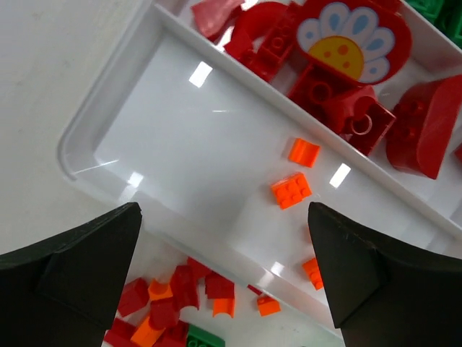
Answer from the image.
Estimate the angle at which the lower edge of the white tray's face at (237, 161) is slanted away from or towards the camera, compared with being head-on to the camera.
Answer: 6° away
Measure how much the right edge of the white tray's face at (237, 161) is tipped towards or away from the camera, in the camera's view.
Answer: 4° away
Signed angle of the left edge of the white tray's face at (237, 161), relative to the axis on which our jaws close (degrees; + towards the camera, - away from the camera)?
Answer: 3
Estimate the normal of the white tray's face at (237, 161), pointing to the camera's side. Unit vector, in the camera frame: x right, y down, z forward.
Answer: x=0.05, y=0.15, z=-0.99
